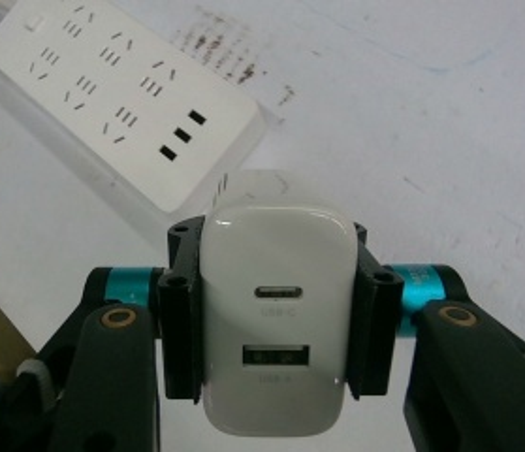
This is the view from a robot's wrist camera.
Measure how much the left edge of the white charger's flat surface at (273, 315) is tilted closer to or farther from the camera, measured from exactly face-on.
5 degrees closer to the camera
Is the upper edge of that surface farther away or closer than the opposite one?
closer
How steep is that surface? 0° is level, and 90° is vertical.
30 degrees
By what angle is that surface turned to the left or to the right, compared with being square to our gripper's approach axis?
2 degrees to the left
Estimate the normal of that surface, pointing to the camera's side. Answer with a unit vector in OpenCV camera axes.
x=0.06, y=0.27, z=-0.96
